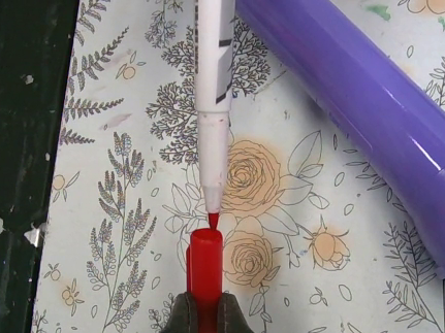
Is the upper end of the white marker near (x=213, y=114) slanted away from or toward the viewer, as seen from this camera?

Toward the viewer.

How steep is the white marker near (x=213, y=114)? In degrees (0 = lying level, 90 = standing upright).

36°.

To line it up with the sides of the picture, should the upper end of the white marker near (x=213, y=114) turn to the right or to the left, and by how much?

0°.

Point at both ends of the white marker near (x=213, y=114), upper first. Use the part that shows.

(x=213, y=0) and (x=213, y=212)

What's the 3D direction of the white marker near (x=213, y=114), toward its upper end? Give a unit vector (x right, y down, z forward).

(0.01, -0.95, -0.32)

